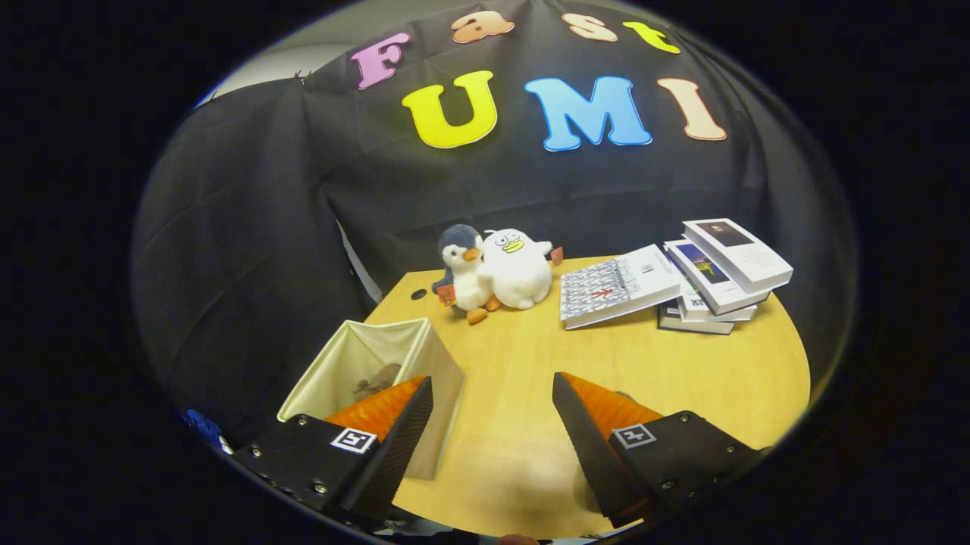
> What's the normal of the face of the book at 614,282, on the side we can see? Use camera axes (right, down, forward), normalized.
(-0.52, -0.77, -0.36)
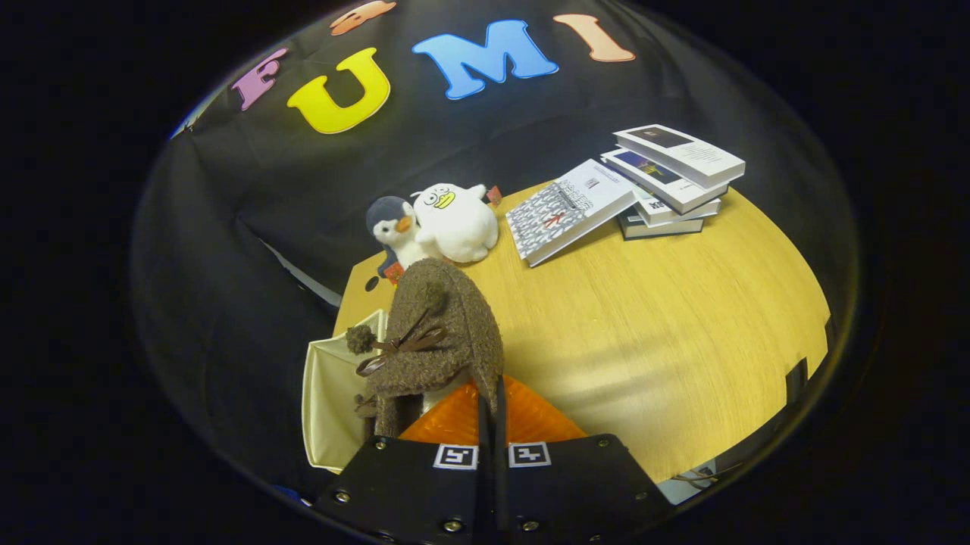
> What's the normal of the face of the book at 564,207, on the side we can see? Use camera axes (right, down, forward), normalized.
(-0.66, -0.46, -0.59)
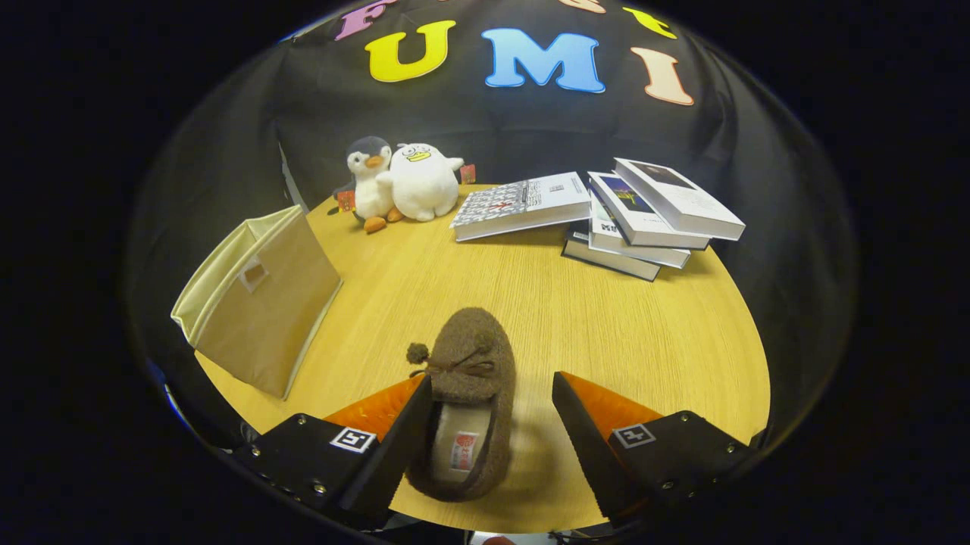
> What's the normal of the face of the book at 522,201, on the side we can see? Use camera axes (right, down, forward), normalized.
(-0.35, -0.71, -0.61)
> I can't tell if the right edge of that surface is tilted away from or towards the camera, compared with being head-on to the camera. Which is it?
Towards.
